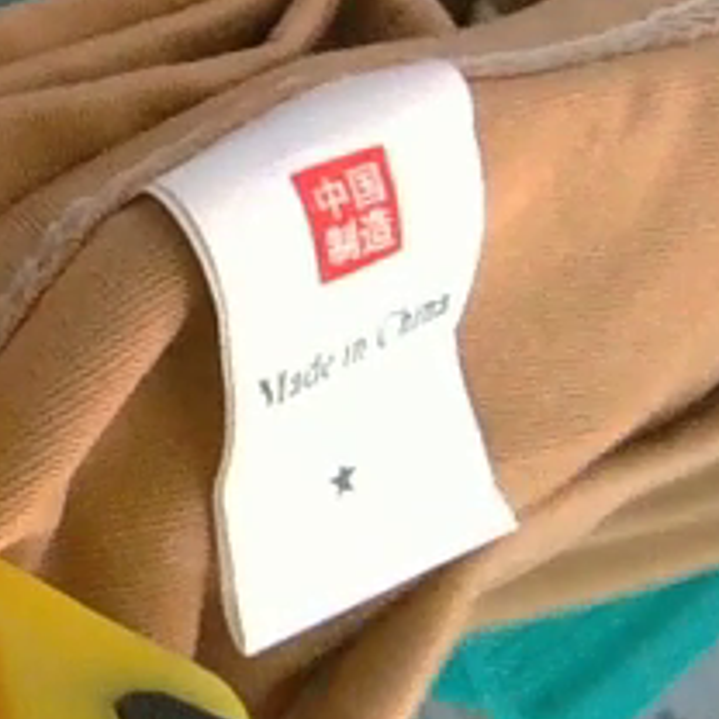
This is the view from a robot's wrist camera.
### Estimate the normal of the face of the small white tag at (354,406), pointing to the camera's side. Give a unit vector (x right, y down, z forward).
[0.73, 0.27, -0.63]

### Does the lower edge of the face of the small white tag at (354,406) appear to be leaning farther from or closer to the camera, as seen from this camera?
Farther.

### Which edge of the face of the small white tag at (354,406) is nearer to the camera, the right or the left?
Left.

